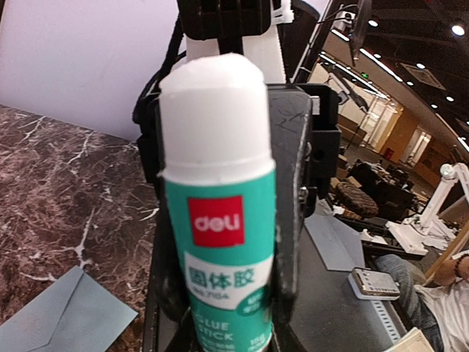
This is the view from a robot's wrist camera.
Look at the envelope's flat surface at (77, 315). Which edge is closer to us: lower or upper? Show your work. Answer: Normal (right, down, forward): [0.34, -0.84, -0.43]
Result: lower
